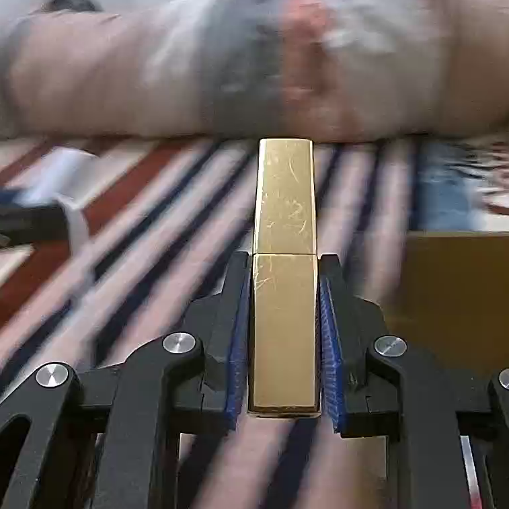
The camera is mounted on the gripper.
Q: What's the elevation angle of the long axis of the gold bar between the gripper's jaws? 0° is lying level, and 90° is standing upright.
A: 21°
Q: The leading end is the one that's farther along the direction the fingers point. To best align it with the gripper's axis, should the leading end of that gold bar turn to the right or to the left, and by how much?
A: turn it 2° left
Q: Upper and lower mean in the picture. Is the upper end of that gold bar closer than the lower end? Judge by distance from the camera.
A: no
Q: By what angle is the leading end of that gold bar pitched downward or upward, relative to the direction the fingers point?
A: 34° up
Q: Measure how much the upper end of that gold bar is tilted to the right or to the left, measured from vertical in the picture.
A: 1° right
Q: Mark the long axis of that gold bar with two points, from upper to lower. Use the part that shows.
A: column 286, row 139 and column 282, row 418
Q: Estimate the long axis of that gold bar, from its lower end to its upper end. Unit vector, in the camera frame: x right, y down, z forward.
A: (0.05, -0.88, 0.47)
